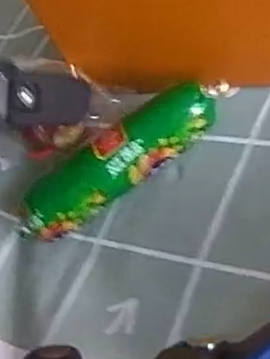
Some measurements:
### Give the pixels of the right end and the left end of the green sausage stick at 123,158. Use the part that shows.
226,84 and 24,235

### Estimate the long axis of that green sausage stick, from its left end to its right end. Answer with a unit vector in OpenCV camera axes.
[0.81, -0.57, -0.11]

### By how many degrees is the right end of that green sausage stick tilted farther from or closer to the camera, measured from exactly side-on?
Closer to the camera by 7°

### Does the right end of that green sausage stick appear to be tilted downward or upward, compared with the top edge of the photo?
Upward

